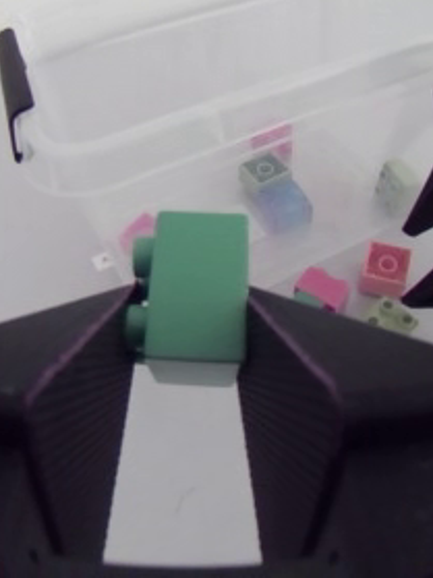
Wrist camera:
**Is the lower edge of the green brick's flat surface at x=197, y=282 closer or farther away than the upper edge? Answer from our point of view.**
Closer

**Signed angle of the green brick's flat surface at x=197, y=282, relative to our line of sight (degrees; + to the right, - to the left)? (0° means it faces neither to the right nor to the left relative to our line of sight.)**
3

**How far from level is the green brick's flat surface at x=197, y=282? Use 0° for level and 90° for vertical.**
19 degrees

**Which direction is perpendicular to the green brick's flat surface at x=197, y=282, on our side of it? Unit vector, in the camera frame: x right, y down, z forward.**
(0.09, -0.29, -0.95)

